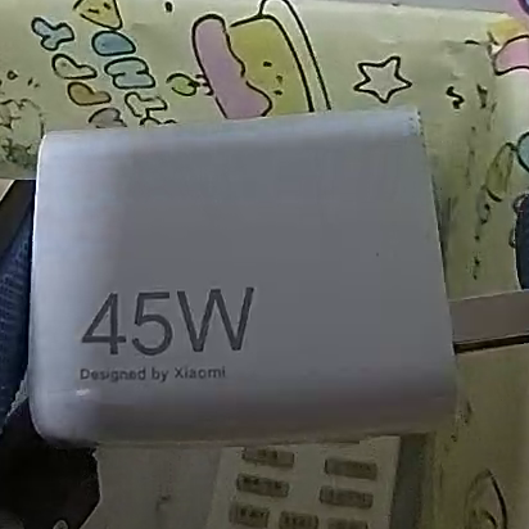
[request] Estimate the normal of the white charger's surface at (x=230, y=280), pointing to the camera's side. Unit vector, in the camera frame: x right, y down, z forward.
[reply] (-0.09, -0.27, -0.96)
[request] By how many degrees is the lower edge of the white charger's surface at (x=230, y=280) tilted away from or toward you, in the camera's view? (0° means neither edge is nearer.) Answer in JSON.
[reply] {"direction": "toward", "degrees": 15}
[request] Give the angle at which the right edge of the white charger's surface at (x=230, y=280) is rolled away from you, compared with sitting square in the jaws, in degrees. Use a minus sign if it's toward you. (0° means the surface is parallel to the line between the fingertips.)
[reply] -3
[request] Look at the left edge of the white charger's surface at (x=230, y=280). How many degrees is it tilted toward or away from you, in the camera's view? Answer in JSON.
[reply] {"direction": "away", "degrees": 7}
